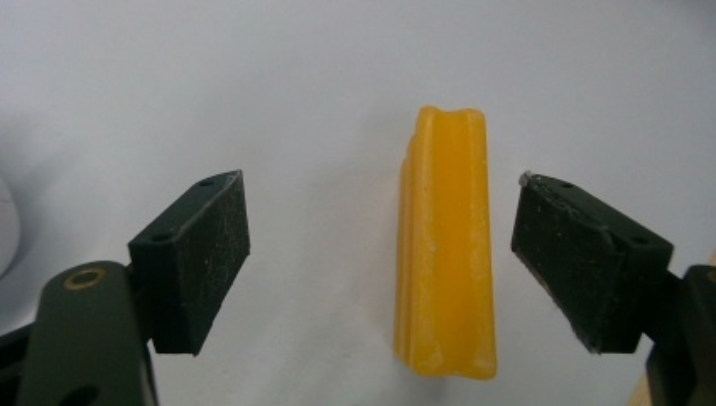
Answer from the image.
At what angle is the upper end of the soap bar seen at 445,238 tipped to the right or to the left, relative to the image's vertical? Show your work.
Ends: upper 448,106; lower 441,377
Result: Right by 1 deg.
